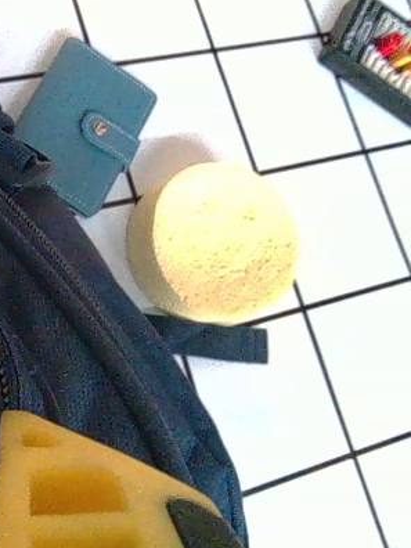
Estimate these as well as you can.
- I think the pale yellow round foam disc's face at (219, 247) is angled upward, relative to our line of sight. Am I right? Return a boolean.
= true
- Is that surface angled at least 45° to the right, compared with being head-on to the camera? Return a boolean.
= false
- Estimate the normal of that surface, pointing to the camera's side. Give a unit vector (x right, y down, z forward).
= [0.52, -0.14, -0.84]
